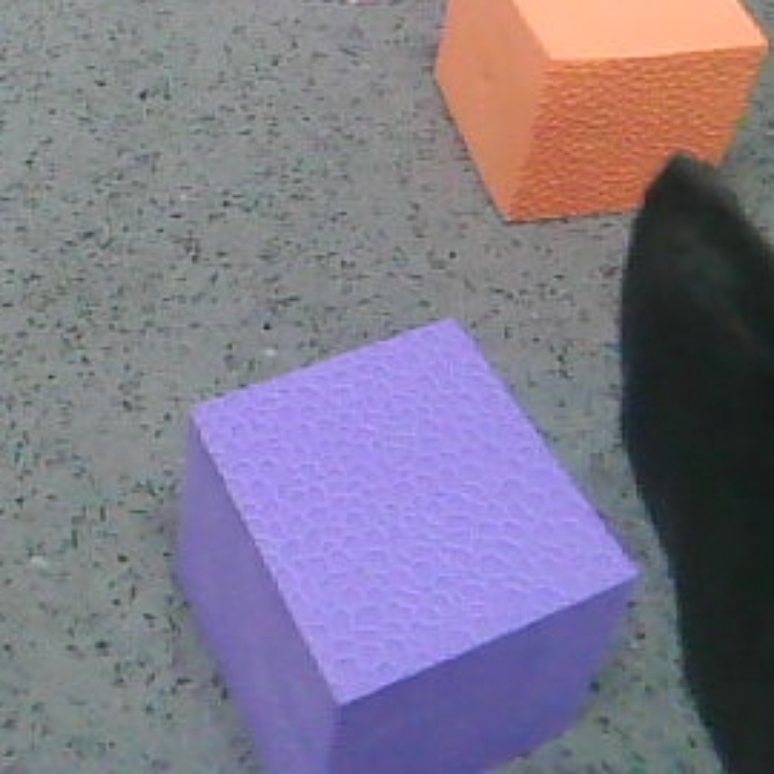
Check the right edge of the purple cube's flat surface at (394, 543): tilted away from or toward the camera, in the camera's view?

Away from the camera

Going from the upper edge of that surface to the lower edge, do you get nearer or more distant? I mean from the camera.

Nearer

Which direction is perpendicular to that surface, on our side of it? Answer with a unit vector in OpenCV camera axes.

[0.14, -0.59, -0.79]

